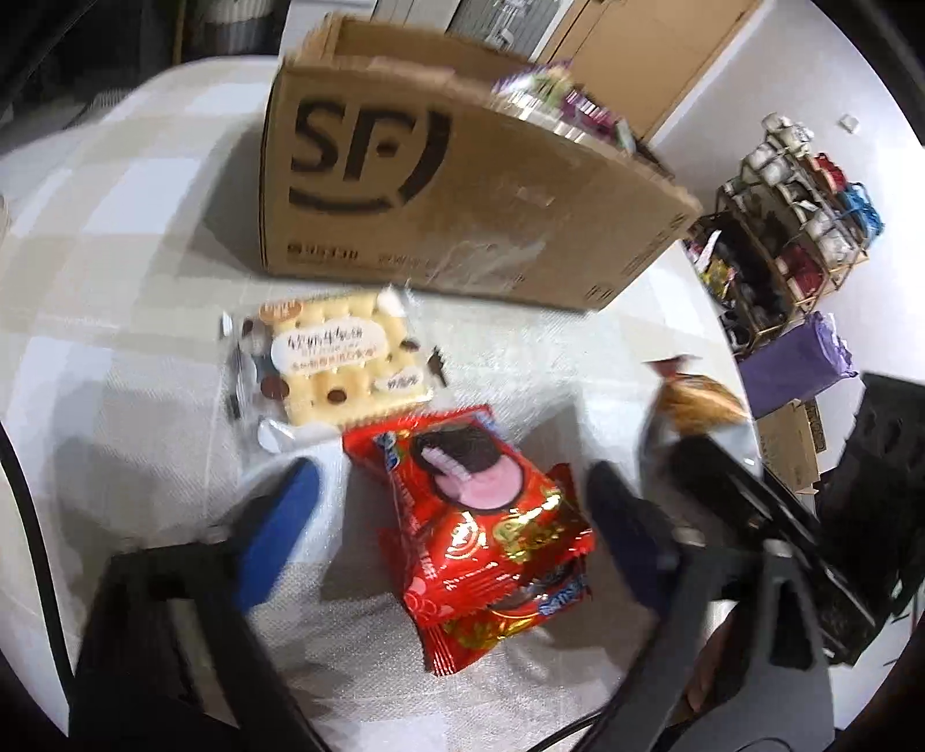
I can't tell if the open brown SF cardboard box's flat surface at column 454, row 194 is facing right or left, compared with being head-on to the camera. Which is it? right
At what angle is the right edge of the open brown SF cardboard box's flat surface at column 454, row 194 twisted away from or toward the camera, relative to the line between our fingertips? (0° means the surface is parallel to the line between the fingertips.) 9 degrees away
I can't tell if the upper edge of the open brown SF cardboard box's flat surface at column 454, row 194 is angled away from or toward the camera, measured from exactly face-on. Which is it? toward
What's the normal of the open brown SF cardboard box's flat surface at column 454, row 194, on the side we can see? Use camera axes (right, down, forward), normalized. x=0.17, y=0.88, z=-0.44
